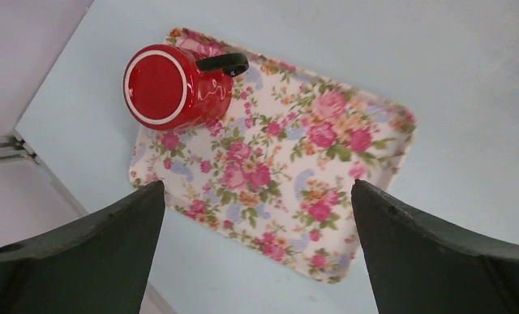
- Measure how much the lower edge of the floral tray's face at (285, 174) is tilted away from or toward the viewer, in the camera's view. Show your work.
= Normal (right, down, forward): [-0.28, 0.17, -0.95]
Result: away by 13 degrees
